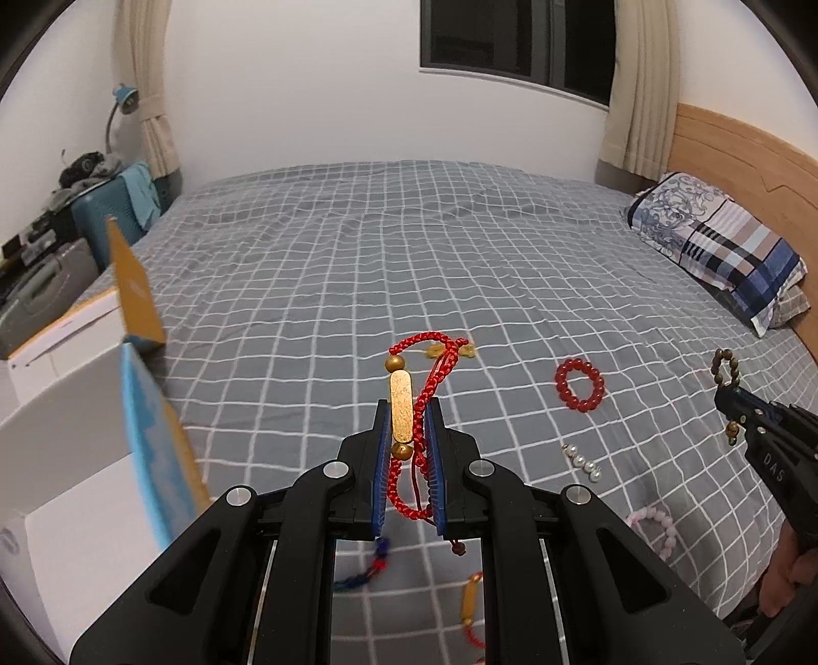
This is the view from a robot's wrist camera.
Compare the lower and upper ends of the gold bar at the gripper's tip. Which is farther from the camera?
the upper end
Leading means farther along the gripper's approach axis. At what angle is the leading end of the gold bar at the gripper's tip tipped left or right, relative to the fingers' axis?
0°
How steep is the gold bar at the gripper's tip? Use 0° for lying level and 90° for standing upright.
6°
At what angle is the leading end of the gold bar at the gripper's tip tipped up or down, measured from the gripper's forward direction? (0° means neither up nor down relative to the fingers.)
up by 30°
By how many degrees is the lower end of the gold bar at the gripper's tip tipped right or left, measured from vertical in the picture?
0°
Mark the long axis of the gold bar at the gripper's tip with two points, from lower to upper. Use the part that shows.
[401, 443] and [401, 370]
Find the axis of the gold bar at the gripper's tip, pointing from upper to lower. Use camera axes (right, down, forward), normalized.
[0.01, 0.71, -0.71]
